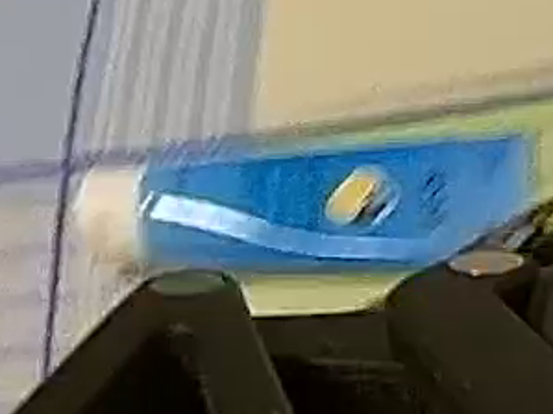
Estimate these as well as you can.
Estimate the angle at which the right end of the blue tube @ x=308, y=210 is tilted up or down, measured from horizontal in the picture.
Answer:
Up by 4 degrees
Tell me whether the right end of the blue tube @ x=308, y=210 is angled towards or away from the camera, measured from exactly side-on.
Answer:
Towards
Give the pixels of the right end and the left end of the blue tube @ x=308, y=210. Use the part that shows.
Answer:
x=536, y=190 and x=83, y=224
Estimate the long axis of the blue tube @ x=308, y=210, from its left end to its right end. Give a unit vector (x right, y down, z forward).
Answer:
[0.97, -0.10, -0.20]
